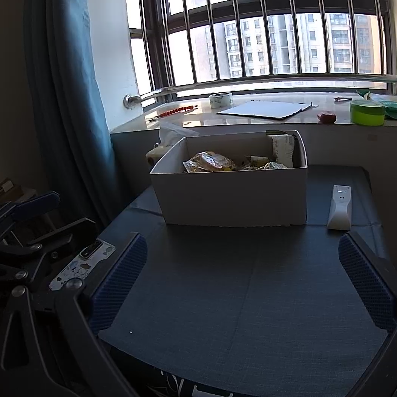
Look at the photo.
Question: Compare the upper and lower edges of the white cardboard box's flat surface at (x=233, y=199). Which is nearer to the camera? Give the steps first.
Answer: Normal (right, down, forward): x=-0.29, y=0.55, z=-0.78
Result: the upper edge

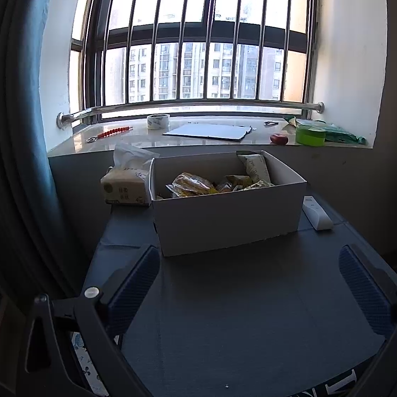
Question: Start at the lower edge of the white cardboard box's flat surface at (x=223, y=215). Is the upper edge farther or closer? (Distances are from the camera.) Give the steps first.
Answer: Normal (right, down, forward): x=0.17, y=0.48, z=-0.86
Result: closer

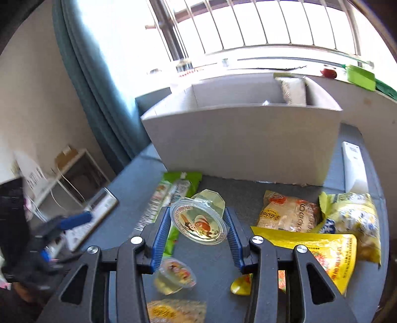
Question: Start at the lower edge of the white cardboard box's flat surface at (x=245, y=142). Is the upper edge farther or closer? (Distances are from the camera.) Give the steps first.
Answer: Normal (right, down, forward): x=-0.39, y=0.65, z=-0.66
Result: closer

